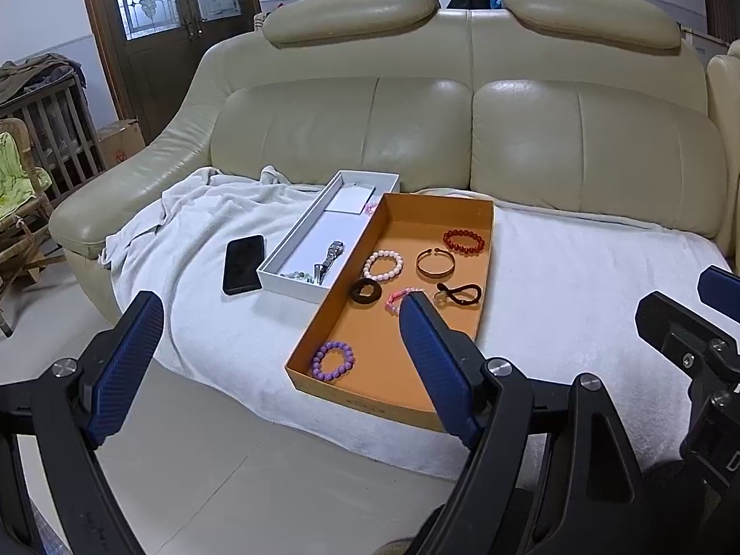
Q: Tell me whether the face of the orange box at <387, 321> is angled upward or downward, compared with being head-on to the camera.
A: up
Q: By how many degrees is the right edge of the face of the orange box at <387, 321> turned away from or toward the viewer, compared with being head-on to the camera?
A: 4 degrees toward
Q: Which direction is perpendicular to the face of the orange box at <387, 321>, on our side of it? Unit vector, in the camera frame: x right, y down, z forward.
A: (-0.10, -0.69, -0.72)
